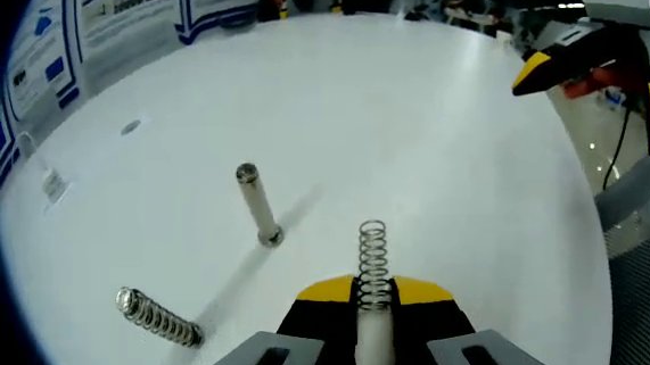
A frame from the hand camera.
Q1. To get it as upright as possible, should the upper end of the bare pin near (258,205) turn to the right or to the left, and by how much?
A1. 0 degrees

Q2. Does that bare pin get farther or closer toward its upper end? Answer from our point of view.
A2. closer

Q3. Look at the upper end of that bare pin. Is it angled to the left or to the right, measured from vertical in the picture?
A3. left

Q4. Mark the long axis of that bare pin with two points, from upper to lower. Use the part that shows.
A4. (243,163) and (275,245)

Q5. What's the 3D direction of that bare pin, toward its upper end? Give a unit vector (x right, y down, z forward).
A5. [-0.04, -0.69, -0.72]

